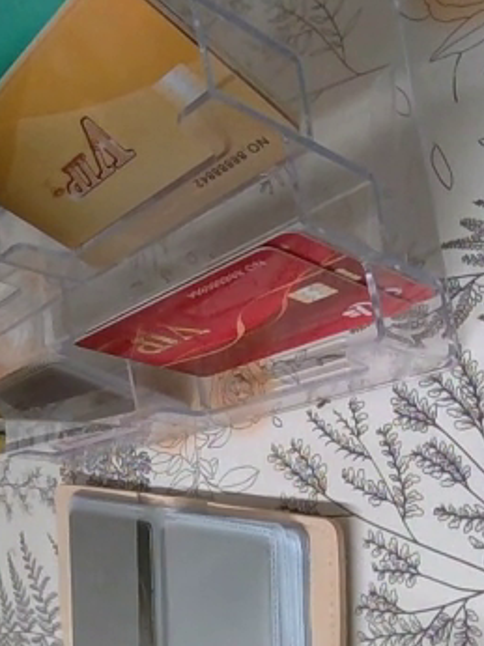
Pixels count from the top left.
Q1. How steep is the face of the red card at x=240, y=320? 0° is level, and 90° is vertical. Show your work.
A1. Normal (right, down, forward): (0.03, 0.93, -0.37)
Up: (-0.72, -0.05, -0.69)
Result: 79°

